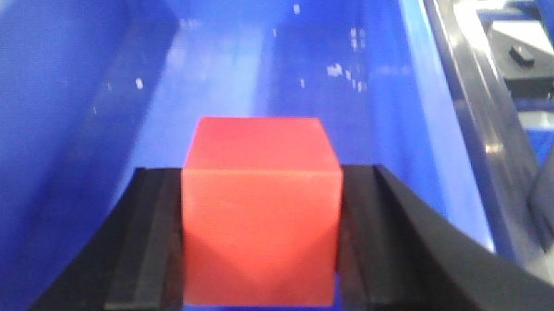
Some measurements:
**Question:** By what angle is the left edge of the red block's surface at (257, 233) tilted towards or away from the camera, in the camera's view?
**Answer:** 0°

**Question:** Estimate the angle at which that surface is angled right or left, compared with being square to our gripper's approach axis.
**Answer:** 0°

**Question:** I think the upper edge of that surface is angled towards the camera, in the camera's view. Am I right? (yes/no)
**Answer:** Yes

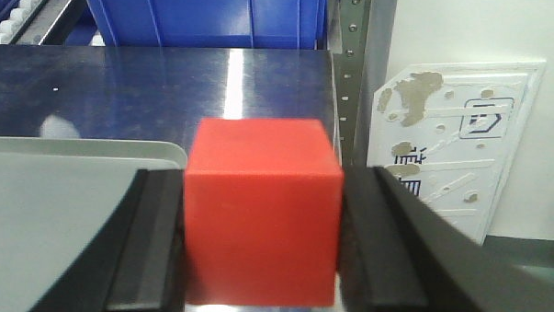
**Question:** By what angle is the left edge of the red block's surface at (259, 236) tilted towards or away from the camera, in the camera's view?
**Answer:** 5° towards

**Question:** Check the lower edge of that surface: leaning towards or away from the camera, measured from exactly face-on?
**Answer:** Away

